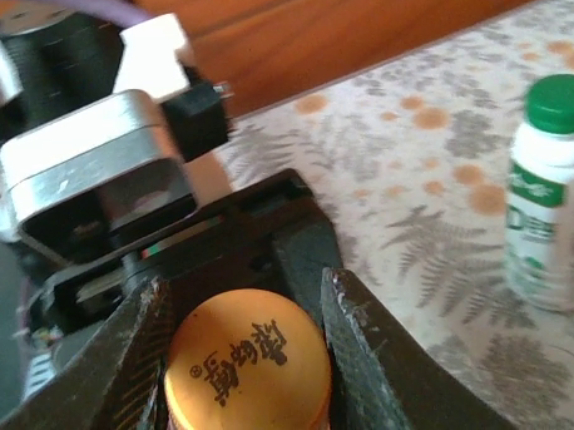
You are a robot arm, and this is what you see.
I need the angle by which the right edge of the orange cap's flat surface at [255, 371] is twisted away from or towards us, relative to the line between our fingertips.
Towards us by 3°.
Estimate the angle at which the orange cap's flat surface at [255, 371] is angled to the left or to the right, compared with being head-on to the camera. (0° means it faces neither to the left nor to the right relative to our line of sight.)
To the left by 3°.
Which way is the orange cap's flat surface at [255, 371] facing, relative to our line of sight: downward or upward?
Upward.
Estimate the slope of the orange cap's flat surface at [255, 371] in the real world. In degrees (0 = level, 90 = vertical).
20°.
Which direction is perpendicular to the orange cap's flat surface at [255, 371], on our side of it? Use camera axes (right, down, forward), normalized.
x=0.01, y=-0.47, z=-0.88
